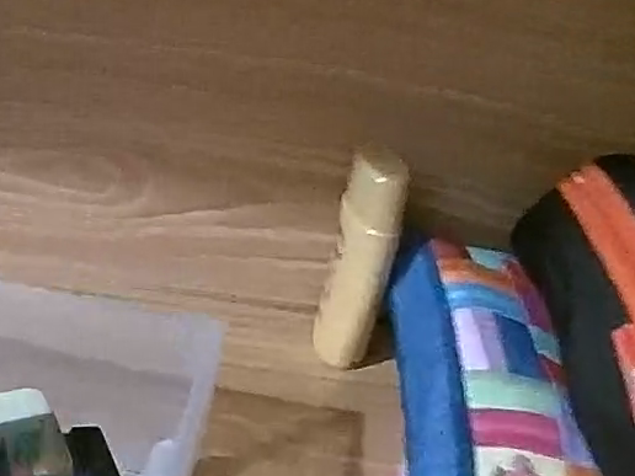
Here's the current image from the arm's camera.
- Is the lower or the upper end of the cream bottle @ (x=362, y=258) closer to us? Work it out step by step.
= Ends: upper (x=385, y=150); lower (x=332, y=366)
Axis, lower to upper (right, down, forward): [0.18, -0.85, -0.49]
Result: the upper end
